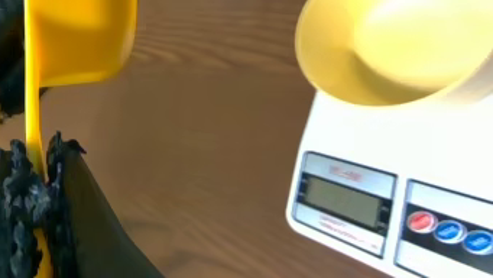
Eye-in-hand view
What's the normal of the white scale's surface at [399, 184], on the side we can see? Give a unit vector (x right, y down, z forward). x=-0.65, y=-0.19, z=-0.74
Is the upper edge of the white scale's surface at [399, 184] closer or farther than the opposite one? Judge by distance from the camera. farther
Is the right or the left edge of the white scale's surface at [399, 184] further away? left
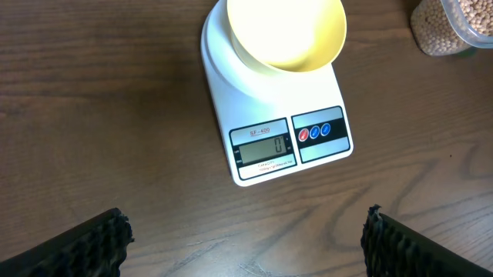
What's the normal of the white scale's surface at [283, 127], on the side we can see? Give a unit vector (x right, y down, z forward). x=0.24, y=-0.07, z=-0.97
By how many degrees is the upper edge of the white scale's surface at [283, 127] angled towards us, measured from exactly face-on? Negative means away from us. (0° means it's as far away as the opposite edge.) -7
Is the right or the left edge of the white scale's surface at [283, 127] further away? right
